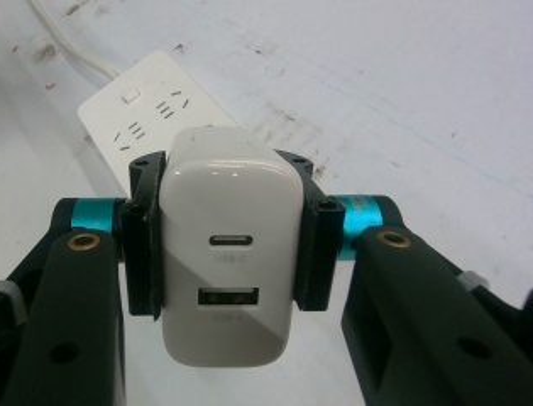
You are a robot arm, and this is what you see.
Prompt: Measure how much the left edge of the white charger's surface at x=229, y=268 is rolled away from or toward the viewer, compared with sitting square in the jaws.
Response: 2 degrees away from the viewer

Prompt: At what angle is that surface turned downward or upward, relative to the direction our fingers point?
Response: 1 degree downward

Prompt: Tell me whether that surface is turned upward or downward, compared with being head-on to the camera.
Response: downward

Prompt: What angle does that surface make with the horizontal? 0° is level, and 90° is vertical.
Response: 47 degrees

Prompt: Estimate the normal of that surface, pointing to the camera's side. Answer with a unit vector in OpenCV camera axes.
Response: (0.16, 0.32, -0.93)

